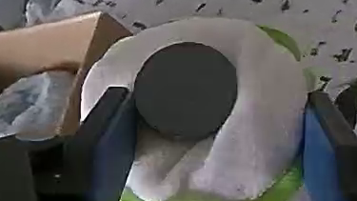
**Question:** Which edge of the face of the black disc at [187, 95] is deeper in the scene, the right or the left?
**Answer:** The left edge.

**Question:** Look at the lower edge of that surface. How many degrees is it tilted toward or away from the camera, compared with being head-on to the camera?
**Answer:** 23° toward the camera.

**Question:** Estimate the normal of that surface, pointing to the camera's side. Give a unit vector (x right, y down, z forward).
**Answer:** x=-0.19, y=-0.38, z=-0.91

